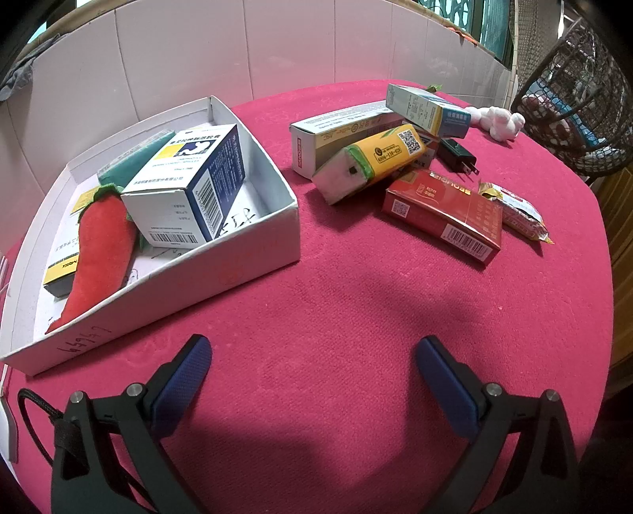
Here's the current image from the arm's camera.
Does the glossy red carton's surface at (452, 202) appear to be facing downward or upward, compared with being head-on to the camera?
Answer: Up
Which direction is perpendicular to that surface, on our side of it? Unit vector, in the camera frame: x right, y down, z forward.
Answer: x=-0.01, y=-0.59, z=-0.80
